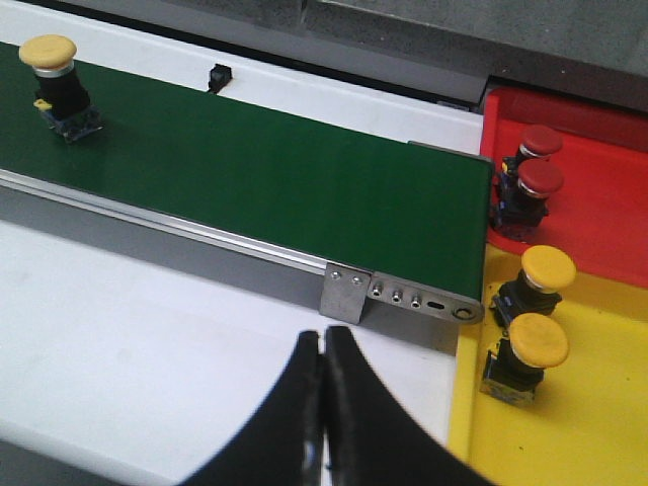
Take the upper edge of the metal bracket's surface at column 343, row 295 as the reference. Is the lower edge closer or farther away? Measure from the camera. Farther away
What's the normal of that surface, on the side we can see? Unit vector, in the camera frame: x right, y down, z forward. [-0.29, 0.74, -0.61]
